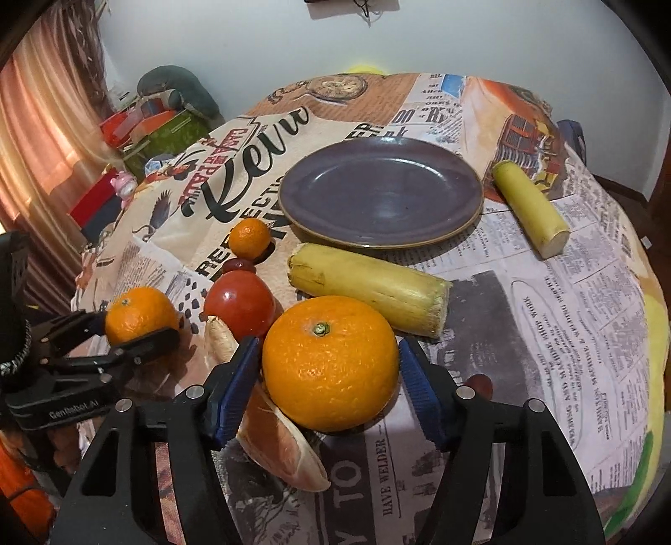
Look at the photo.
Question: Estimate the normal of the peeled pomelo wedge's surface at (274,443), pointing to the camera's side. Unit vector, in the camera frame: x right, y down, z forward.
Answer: x=-0.44, y=-0.29, z=-0.85

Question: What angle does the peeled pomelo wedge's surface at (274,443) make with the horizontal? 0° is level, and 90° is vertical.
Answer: 27 deg

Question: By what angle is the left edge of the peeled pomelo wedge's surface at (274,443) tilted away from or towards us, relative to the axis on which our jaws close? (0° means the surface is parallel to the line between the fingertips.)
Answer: Away from us by 28 deg

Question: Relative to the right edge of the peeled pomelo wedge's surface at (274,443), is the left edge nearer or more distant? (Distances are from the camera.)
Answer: More distant

